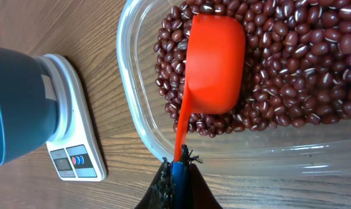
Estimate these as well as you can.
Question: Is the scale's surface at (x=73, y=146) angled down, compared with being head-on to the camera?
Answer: Yep

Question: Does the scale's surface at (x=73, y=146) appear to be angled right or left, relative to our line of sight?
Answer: Left

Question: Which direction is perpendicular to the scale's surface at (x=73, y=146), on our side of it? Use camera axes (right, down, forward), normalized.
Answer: (-0.56, 0.24, -0.79)

